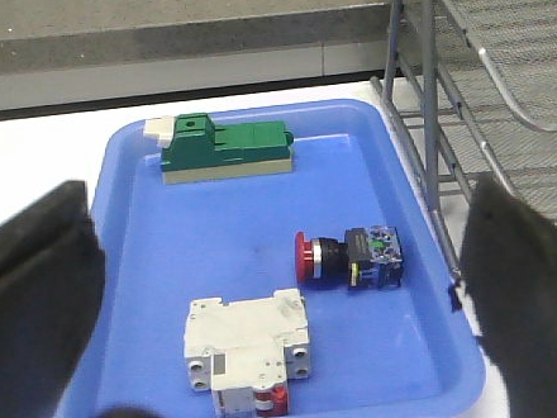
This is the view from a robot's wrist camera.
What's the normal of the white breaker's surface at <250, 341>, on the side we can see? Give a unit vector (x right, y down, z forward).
[-0.05, -0.72, -0.69]
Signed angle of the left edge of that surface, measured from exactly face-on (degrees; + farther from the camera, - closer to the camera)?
6
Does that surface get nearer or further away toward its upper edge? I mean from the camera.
Further away
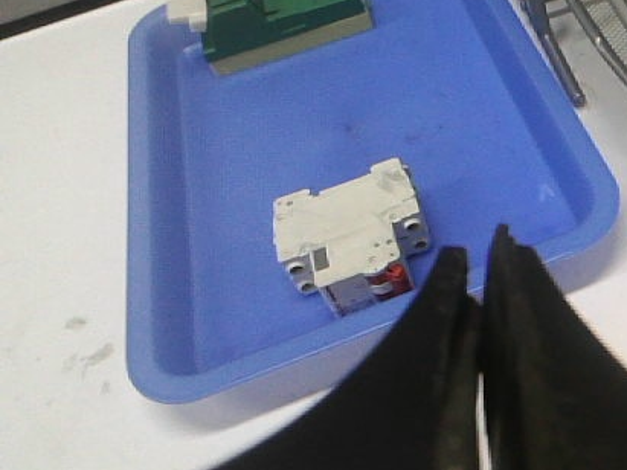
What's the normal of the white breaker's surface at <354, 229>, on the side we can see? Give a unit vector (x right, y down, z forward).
[-0.32, -0.54, -0.78]
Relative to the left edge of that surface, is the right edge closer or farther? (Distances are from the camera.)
Closer
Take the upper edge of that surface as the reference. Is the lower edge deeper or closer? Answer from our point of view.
Closer
